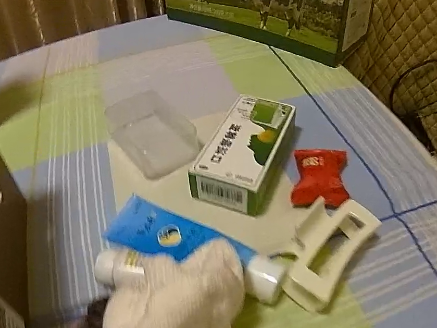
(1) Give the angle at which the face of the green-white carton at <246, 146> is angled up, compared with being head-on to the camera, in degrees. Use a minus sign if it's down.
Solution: 48
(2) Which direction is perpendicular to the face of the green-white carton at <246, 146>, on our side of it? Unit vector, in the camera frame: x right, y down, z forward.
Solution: [-0.02, -0.71, -0.70]
